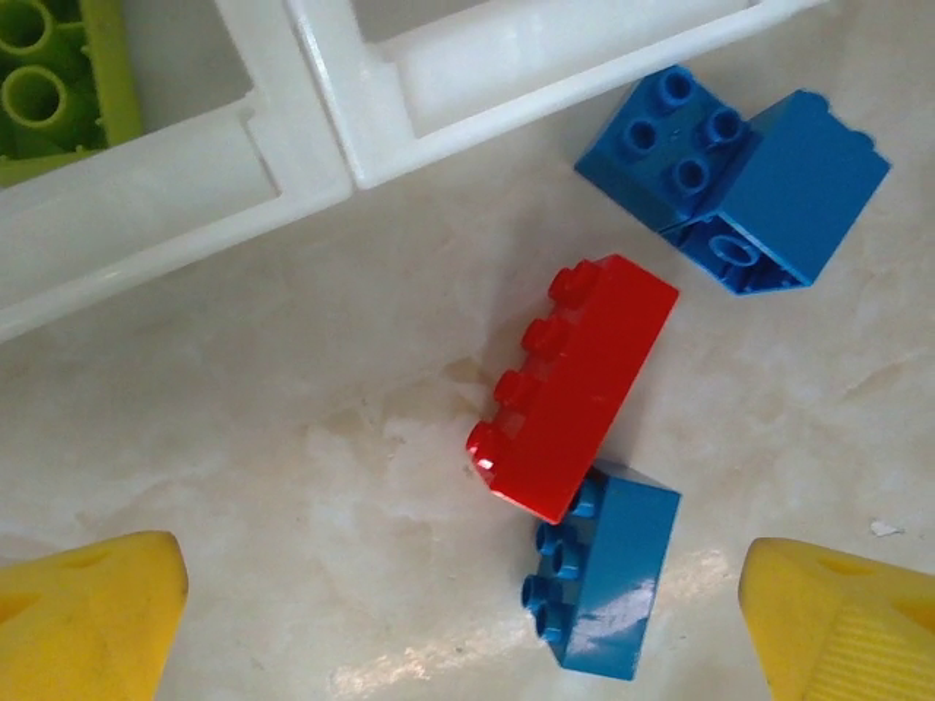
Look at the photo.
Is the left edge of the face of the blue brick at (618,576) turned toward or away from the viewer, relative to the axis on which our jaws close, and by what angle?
5° toward
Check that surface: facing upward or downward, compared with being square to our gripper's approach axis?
up
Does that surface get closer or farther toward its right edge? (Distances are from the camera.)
farther
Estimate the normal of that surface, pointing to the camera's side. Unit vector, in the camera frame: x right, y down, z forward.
[0.10, 0.01, -1.00]
